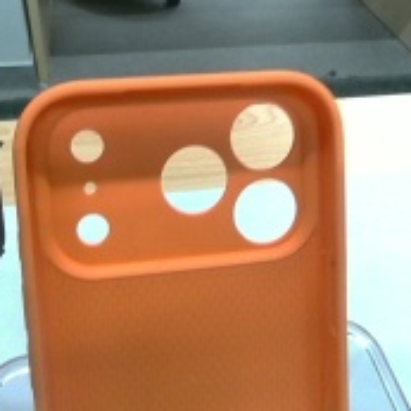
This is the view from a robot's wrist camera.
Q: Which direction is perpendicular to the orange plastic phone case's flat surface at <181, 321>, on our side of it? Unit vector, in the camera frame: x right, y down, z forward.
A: x=0.21, y=0.21, z=-0.95
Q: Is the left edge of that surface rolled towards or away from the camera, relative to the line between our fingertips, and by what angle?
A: towards the camera by 8 degrees
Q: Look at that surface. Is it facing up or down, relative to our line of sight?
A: down
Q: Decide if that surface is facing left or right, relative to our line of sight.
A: right
